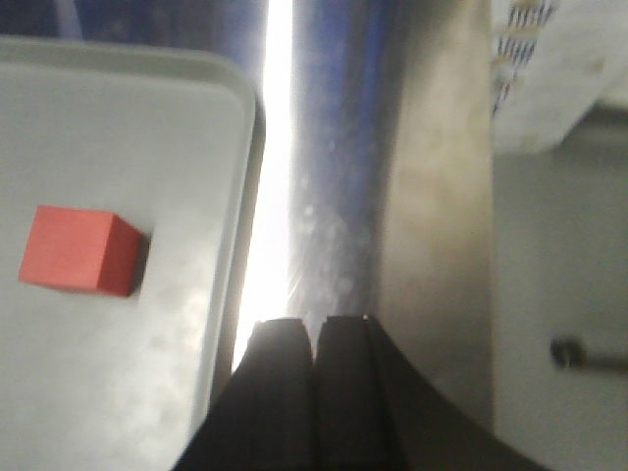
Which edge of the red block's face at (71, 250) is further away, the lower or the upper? upper
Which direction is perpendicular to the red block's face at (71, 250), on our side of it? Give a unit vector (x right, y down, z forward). [-0.01, -0.32, -0.95]
